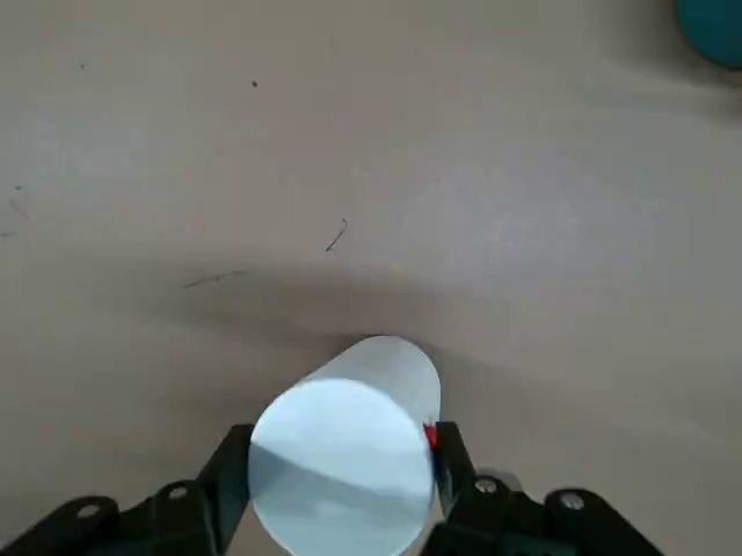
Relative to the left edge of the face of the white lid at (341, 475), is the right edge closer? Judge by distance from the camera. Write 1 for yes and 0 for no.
1
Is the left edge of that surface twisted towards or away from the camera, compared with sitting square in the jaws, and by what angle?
away from the camera by 5°
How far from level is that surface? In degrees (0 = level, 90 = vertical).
1°
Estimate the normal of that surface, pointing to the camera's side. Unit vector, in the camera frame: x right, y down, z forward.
(-0.10, 0.03, -0.99)
